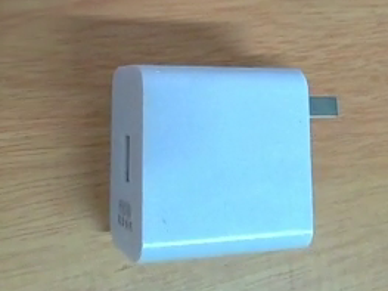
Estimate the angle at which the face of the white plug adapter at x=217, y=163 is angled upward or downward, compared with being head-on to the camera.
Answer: 6° down
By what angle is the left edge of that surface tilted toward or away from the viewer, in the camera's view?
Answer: 26° toward
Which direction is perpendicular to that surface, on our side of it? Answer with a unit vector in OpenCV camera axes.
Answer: x=0.40, y=0.07, z=-0.91
